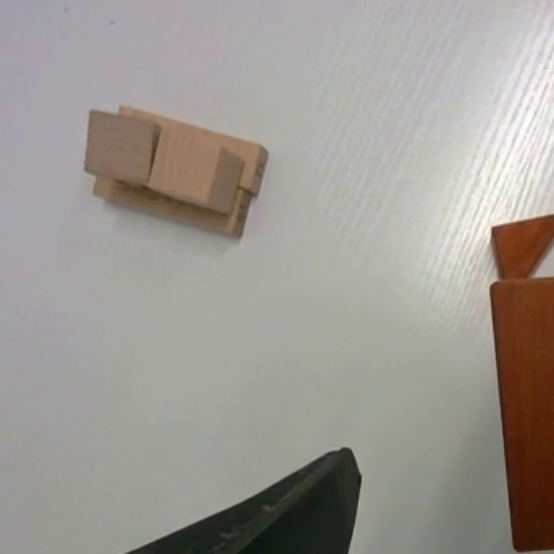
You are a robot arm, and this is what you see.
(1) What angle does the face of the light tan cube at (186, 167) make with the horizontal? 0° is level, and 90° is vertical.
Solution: 1°
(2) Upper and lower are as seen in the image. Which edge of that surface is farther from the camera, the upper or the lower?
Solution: Upper
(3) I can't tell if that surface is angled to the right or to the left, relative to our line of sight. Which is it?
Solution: Left
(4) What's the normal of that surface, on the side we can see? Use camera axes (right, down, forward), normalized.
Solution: [-0.29, -0.10, -0.95]
